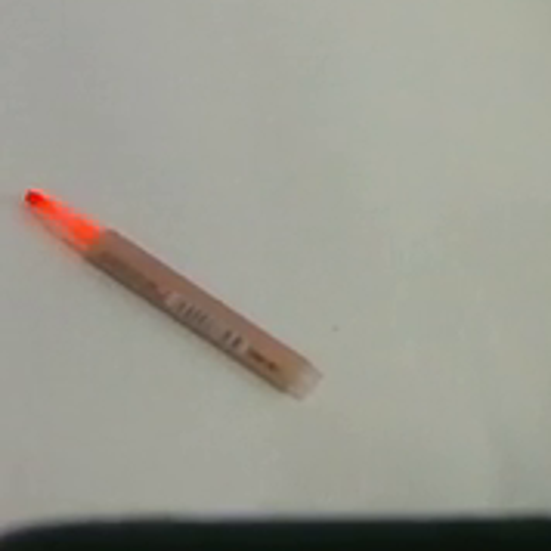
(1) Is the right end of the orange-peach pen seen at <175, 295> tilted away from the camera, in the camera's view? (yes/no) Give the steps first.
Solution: Ends: right <310, 386>; left <26, 195>
Axis, left to right (right, down, forward): (0.76, 0.61, -0.21)
Result: no
